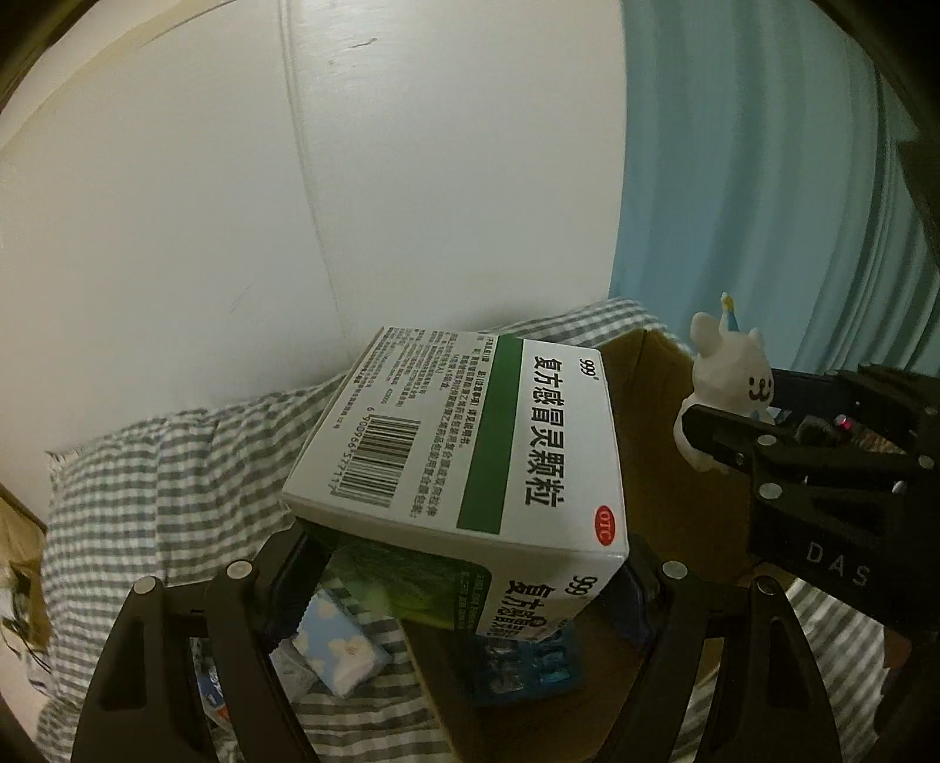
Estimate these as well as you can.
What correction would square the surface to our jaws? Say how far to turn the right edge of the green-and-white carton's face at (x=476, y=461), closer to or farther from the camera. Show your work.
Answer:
Normal (right, down, forward): x=0.04, y=-0.74, z=-0.67
Line between the fingertips: x=1.00, y=0.01, z=0.05
Result: 0°.
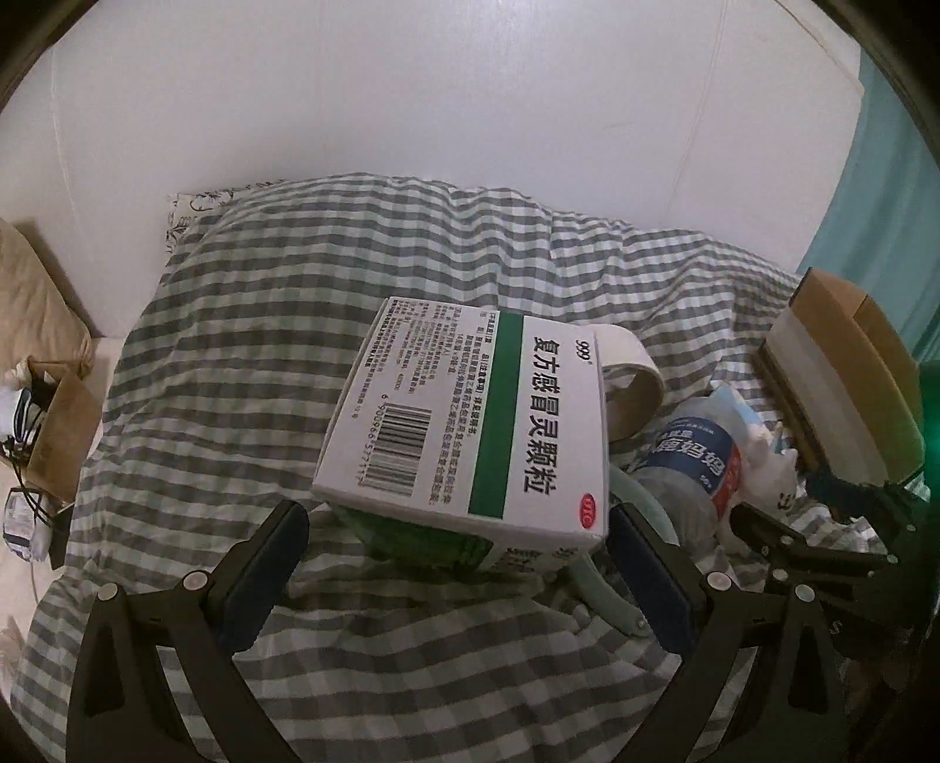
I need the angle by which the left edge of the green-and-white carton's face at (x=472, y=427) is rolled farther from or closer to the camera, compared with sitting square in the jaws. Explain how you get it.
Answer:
Normal (right, down, forward): x=0.08, y=-0.54, z=-0.84
Line between the fingertips: x=1.00, y=0.01, z=0.05
Result: Closer to the camera by 2°.
